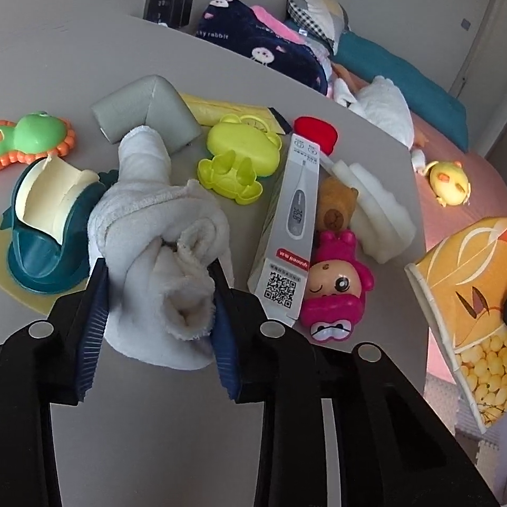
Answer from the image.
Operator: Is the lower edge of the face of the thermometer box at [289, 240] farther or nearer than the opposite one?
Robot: nearer
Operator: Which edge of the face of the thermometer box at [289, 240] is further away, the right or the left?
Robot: the right edge
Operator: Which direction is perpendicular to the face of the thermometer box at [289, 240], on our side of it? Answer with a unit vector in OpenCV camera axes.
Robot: [0.42, -0.55, -0.73]
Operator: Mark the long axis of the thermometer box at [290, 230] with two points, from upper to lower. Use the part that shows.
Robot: [302, 134] and [270, 325]
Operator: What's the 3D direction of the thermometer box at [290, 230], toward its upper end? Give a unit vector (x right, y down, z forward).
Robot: [0.20, -0.72, 0.66]
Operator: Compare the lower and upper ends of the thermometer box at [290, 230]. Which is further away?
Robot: the upper end
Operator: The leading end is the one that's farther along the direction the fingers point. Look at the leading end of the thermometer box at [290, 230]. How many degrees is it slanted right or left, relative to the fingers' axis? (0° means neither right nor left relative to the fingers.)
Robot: 26 degrees right
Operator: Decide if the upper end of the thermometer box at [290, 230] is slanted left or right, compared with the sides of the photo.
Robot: right
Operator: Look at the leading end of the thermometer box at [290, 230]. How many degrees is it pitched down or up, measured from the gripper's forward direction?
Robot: 26 degrees up
